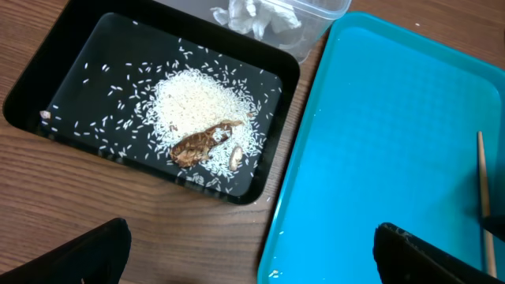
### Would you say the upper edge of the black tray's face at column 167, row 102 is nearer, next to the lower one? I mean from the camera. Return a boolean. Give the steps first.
Normal (right, down, forward): (0.14, -0.21, -0.97)
Result: false

